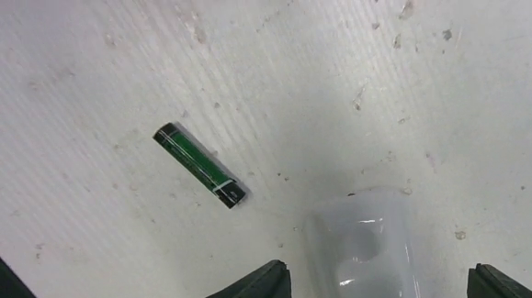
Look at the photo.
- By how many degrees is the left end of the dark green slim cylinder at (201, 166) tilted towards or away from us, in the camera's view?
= 4° away
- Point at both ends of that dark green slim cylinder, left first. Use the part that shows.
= (160, 128) and (239, 201)
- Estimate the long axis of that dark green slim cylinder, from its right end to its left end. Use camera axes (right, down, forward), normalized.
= x=-0.70, y=-0.71, z=0.01
